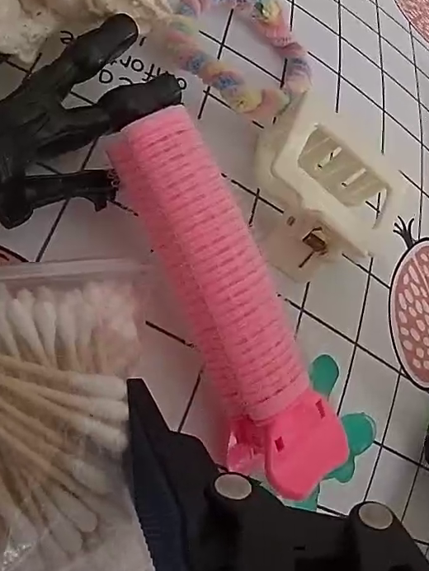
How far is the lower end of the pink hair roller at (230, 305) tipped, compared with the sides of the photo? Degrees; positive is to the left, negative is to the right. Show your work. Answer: Ends: lower (300, 498); upper (139, 119)
Result: -23
